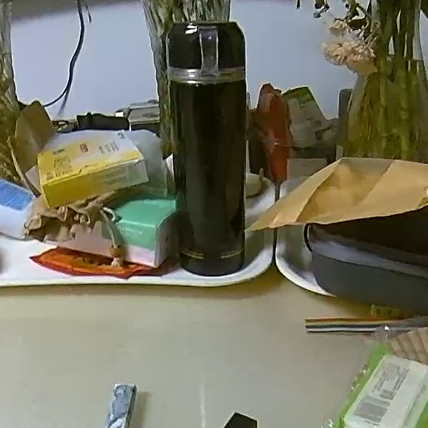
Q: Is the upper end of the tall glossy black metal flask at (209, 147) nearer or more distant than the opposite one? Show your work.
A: Ends: upper (207, 21); lower (209, 275)
Axis, lower to upper (right, down, forward): x=0.01, y=-0.90, z=-0.43
Result: nearer
